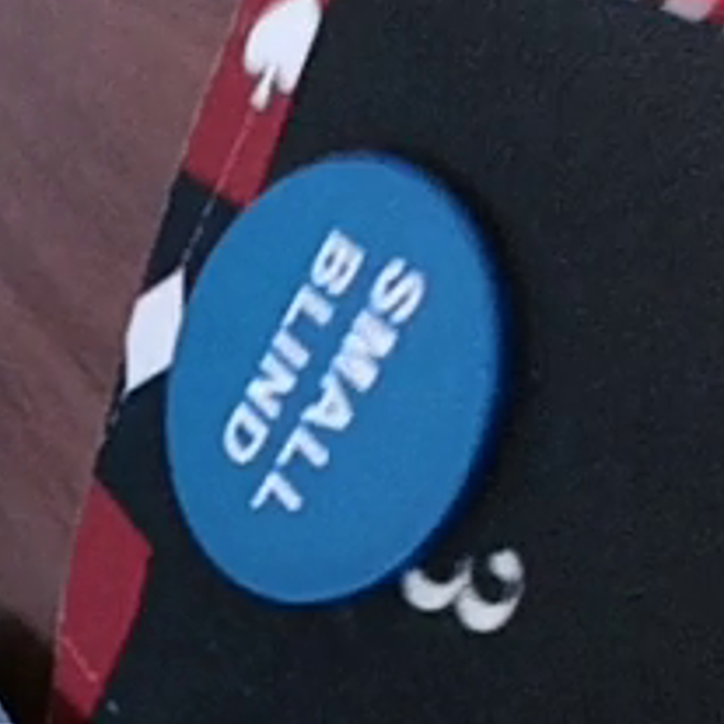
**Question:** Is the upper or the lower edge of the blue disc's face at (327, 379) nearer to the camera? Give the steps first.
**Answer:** Normal (right, down, forward): (-0.65, -0.16, -0.74)
Result: lower

